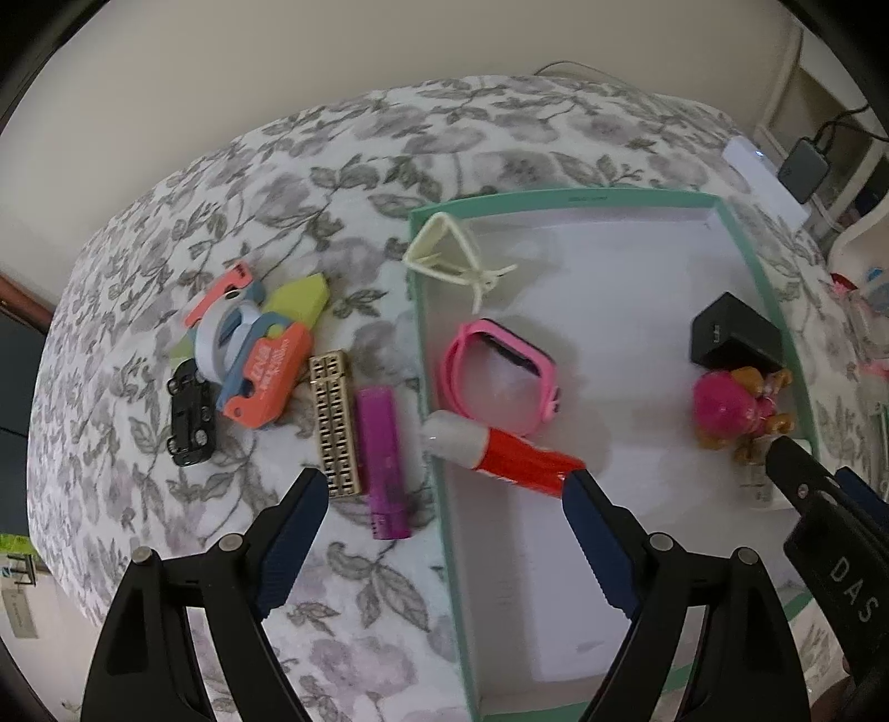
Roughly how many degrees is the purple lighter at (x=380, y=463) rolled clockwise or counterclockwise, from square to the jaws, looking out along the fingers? 11° counterclockwise
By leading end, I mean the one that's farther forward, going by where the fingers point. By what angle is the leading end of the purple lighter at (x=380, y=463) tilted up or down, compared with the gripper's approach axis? 55° up
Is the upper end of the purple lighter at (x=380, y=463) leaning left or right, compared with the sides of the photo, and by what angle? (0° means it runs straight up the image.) 7° left
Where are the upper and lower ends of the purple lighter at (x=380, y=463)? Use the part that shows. (x=372, y=386) and (x=392, y=539)
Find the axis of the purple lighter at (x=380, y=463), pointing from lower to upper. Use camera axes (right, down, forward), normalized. x=-0.16, y=-0.91, z=0.38
